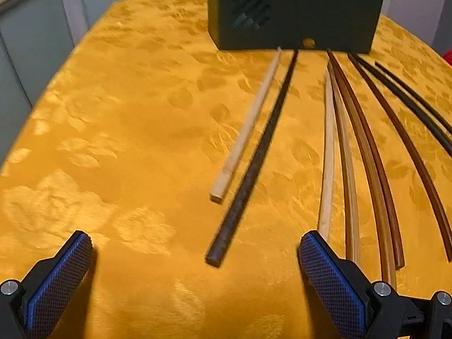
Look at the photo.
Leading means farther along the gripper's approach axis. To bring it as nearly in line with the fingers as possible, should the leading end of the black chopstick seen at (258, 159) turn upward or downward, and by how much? turn it down by 34°
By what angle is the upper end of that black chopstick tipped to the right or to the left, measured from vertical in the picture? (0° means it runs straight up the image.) right by 22°
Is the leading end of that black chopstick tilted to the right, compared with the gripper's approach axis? yep
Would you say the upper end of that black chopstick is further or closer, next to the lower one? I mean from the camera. further
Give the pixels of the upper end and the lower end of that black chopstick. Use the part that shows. (297, 50) and (211, 265)
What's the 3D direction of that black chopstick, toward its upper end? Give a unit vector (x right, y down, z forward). x=0.36, y=-0.70, z=0.62
